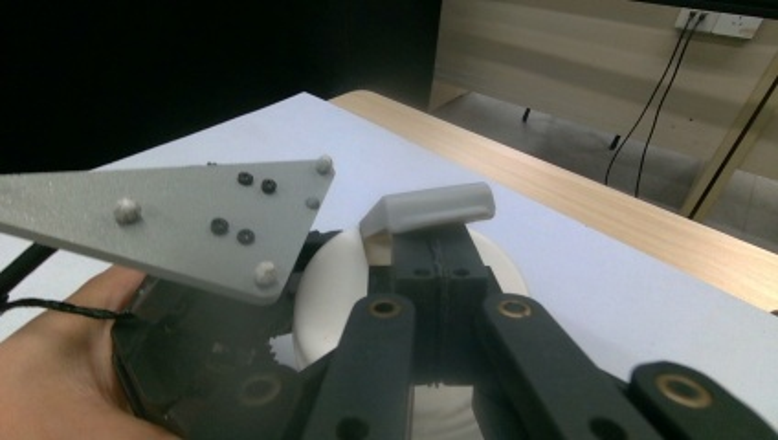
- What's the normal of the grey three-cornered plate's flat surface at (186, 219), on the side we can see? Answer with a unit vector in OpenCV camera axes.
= x=0.41, y=-0.65, z=-0.64
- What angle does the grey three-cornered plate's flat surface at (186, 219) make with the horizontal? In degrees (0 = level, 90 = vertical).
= 25°.
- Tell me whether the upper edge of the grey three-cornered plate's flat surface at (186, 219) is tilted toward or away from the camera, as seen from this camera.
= Away.
